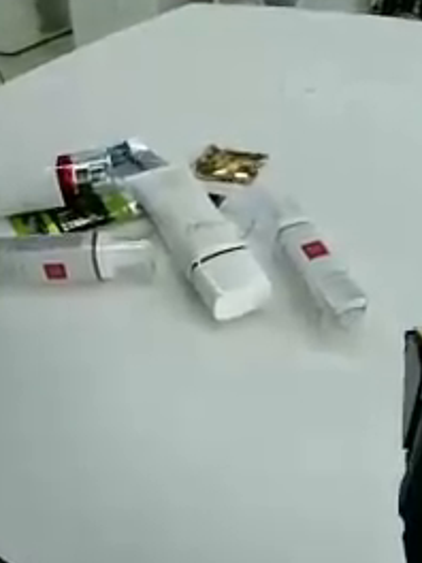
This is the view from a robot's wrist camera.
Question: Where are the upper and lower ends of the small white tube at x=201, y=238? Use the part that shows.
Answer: x=150, y=163 and x=251, y=313

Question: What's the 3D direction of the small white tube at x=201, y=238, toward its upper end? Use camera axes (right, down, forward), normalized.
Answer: (-0.37, -0.59, 0.72)

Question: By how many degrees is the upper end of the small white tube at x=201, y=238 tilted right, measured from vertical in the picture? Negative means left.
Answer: -34

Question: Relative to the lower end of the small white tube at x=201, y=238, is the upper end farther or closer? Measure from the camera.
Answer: farther

